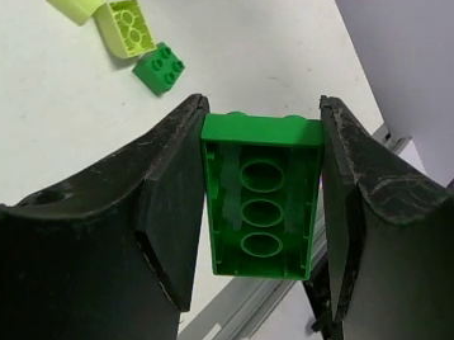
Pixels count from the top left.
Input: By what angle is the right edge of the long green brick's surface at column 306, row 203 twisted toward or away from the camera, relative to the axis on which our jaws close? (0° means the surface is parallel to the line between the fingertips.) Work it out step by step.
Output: Normal (right, down, forward): x=-0.12, y=0.68, z=-0.72
Line between the fingertips: x=0.99, y=0.02, z=-0.12
Result: 1 degree toward.
